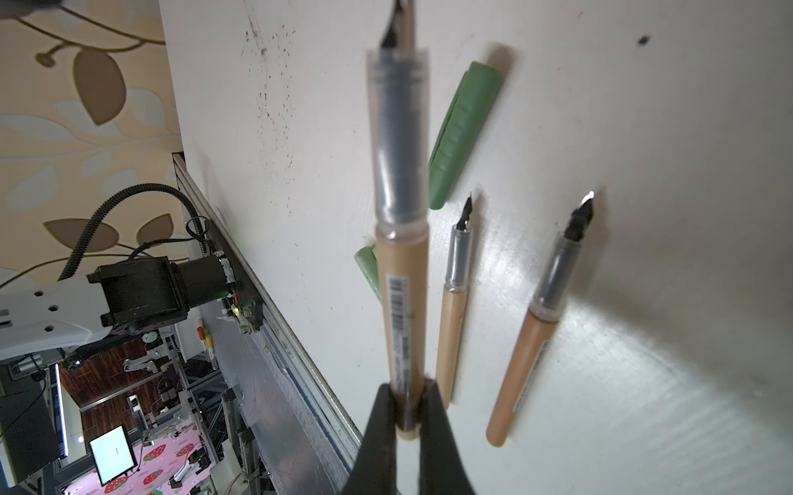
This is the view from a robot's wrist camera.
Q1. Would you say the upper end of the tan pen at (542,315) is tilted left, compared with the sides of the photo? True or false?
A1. false

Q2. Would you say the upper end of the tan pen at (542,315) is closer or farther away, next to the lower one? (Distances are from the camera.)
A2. closer

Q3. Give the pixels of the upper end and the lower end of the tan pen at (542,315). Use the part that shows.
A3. (590,191) and (492,444)

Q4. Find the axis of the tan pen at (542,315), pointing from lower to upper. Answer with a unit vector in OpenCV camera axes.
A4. x=0.12, y=-0.90, z=-0.42

